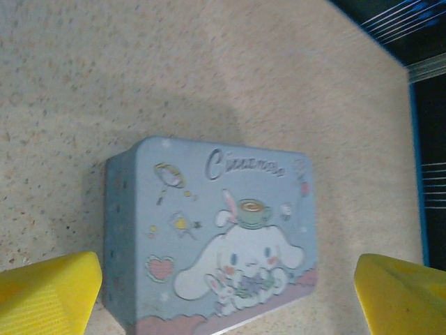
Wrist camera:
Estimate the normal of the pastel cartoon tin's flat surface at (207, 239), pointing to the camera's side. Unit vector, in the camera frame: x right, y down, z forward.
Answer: [0.61, -0.10, -0.78]
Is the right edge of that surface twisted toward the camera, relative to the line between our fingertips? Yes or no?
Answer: No
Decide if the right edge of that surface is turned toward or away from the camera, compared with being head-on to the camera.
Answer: Away from the camera
